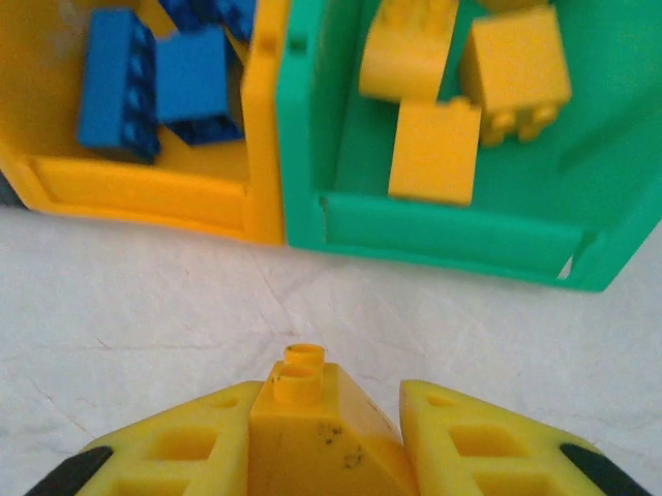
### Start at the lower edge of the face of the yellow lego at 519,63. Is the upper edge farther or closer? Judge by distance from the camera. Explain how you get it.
Normal (right, down, forward): (-0.09, -0.11, -0.99)
Result: Farther.

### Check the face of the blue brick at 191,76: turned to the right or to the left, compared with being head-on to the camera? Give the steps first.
Normal (right, down, forward): (-0.13, -0.09, -0.99)
Result: Left.

